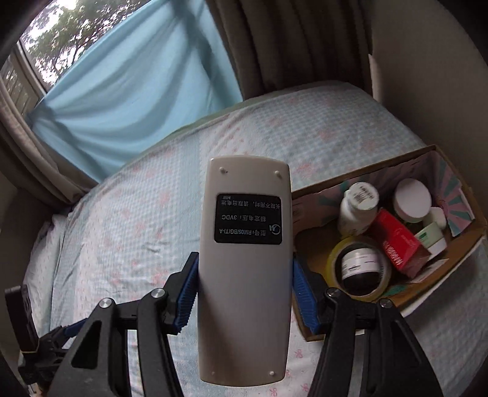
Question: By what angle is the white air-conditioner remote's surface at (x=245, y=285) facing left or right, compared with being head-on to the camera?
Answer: right by 4°

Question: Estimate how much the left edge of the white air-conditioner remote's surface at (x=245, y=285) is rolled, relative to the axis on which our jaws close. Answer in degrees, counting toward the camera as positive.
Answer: 4

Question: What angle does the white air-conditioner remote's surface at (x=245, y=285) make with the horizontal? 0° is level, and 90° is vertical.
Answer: 24°

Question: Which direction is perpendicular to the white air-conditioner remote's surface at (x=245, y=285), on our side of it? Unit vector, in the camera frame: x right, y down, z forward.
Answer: (0.06, -0.43, -0.90)

